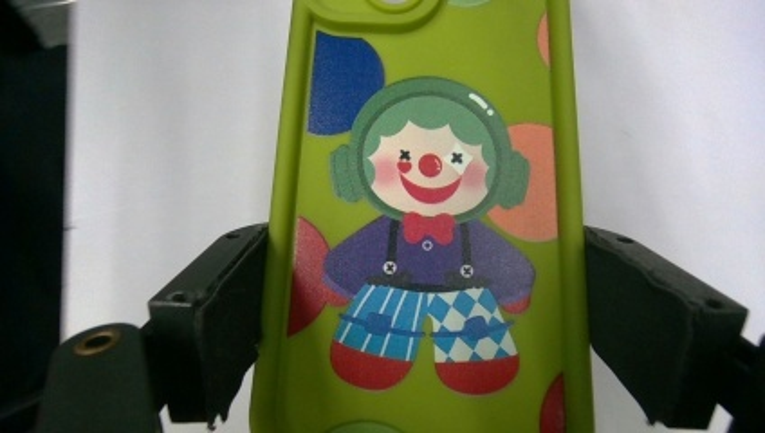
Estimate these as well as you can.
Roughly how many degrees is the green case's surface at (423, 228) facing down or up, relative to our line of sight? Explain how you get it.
Normal (right, down, forward): x=0.00, y=-0.21, z=-0.98
Result: Up by 11 degrees
